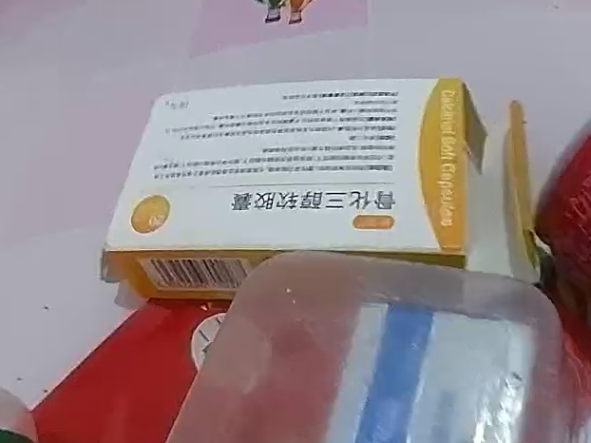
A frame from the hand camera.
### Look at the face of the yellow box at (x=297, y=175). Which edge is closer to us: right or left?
Right.

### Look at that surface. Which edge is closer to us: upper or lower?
Lower.

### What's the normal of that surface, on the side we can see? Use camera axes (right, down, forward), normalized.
[-0.22, -0.54, -0.81]

